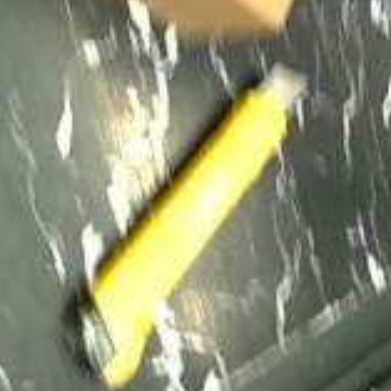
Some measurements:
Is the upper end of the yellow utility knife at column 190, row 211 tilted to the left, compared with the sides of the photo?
No.
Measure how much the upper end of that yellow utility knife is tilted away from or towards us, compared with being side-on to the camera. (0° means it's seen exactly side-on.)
17° away.
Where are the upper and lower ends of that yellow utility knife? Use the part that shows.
column 294, row 71 and column 79, row 363
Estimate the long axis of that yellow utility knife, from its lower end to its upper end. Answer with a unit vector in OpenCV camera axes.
(0.58, -0.76, 0.30)
